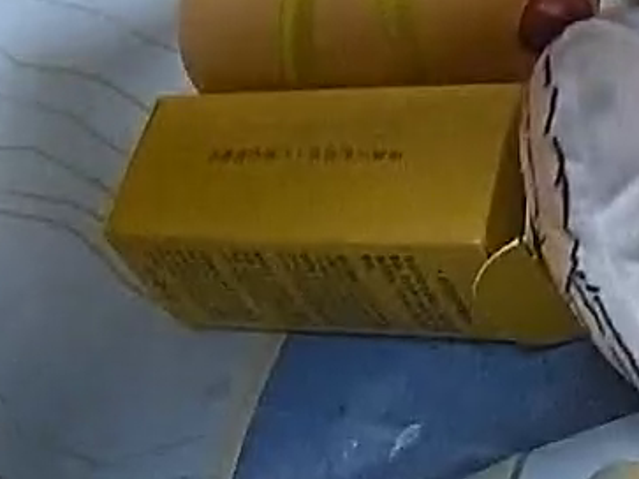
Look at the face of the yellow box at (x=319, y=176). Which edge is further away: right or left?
left
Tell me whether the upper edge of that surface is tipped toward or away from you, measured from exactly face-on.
away
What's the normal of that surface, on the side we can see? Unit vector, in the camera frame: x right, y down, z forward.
(-0.41, -0.46, -0.79)
